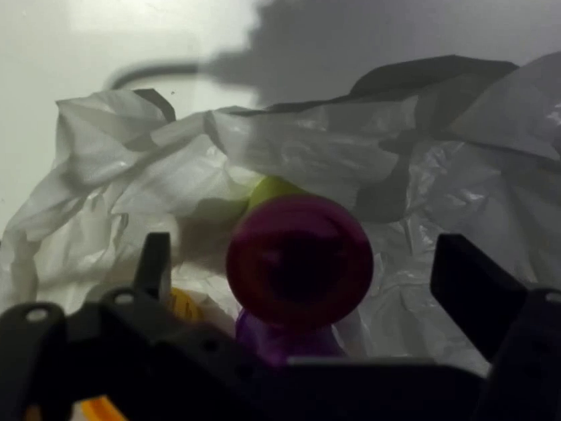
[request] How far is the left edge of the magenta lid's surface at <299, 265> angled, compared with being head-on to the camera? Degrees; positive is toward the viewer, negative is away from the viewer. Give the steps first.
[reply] Normal (right, down, forward): (0.06, 0.33, -0.94)
Result: 6
